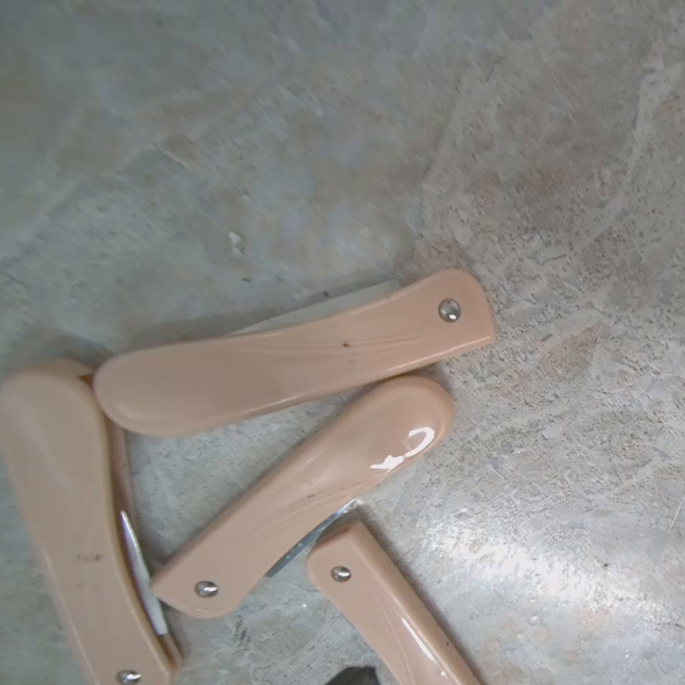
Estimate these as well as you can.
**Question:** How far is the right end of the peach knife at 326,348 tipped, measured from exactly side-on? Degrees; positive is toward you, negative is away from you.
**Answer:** 18

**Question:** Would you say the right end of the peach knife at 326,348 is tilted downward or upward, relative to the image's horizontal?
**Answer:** Up

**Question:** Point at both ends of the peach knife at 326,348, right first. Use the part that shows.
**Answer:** 486,296 and 108,421

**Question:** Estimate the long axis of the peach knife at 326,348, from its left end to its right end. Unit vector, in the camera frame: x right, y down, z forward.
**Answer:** [0.90, -0.34, -0.26]

